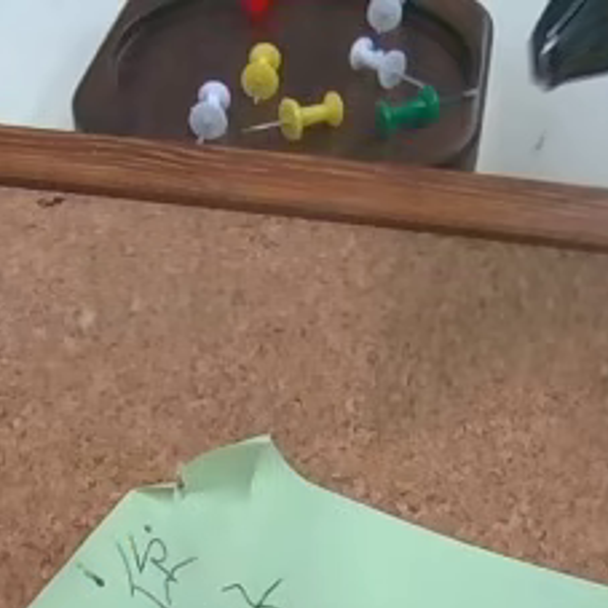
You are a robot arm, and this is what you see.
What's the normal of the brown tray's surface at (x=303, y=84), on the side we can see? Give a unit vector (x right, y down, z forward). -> x=0.00, y=-0.81, z=-0.59
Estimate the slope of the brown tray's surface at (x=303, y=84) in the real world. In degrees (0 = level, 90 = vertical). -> 2 degrees
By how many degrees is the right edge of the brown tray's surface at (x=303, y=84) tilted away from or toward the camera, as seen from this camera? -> Toward by 1 degree
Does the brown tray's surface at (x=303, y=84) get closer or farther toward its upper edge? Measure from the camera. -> Farther
